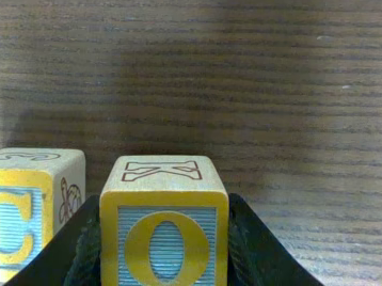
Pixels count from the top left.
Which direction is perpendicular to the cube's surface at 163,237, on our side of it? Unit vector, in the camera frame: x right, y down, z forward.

[0.09, 0.14, -0.99]

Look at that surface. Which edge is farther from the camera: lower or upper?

Lower.

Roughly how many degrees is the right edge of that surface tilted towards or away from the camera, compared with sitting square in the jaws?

0 deg.

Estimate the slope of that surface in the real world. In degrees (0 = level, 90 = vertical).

4 deg.

